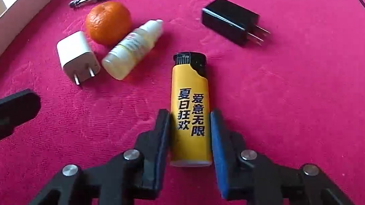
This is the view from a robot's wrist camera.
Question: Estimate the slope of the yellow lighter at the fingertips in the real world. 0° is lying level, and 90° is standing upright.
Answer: 2 degrees.

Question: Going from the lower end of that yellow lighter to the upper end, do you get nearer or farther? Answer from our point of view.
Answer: Farther.

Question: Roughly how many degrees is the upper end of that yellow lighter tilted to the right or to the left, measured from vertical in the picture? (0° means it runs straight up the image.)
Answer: Left by 2 degrees.

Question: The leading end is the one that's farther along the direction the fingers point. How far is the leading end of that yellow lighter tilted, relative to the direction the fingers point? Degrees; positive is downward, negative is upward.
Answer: -34

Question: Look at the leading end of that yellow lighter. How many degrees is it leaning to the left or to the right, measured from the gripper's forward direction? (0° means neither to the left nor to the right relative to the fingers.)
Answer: Left by 2 degrees.

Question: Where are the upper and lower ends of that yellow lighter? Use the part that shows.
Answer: (188, 52) and (192, 166)

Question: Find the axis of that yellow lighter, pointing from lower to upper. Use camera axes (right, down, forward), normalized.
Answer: [-0.01, -0.87, 0.49]

